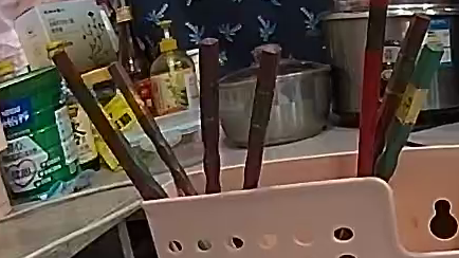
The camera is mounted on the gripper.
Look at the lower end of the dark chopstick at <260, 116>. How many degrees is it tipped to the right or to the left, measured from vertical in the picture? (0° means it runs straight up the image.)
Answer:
Left by 9°.
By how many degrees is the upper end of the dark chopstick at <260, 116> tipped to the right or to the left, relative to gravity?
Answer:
Right by 16°.
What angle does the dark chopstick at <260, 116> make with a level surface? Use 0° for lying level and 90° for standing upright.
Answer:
60°.
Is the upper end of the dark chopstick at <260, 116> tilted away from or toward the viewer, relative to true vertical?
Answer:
Toward.
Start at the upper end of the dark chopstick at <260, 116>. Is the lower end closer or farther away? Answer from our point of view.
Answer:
Farther away.
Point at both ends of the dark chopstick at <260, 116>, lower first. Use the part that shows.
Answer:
<250, 189> and <272, 44>
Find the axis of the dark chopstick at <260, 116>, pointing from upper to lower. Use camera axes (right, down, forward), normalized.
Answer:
x=-0.06, y=0.82, z=0.56
